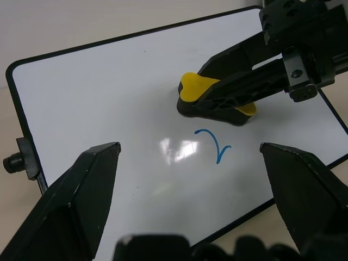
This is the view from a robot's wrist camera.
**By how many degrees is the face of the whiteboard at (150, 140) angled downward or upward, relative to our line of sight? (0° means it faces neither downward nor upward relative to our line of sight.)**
17 degrees up

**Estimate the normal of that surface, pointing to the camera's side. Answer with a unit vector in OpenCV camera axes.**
[0.15, -0.33, -0.93]

